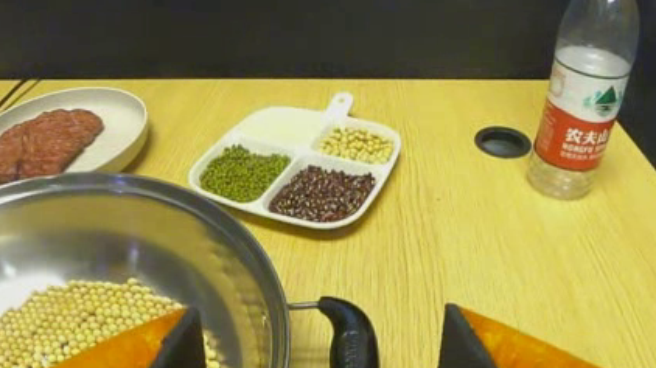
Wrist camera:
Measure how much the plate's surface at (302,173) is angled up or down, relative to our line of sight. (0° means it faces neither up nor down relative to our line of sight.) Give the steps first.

Normal (right, down, forward): (-0.06, -0.75, -0.66)
Result: Up by 50°.

